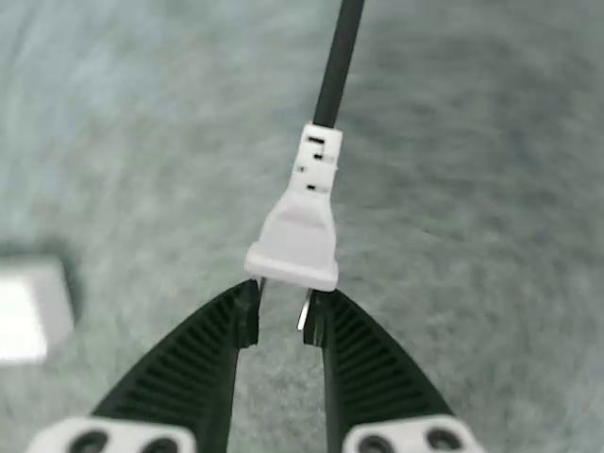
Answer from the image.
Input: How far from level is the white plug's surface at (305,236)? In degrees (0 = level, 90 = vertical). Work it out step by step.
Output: Normal (right, down, forward): x=-0.14, y=0.20, z=-0.97
Up: x=-0.06, y=0.33, z=-0.94
Result: 9°
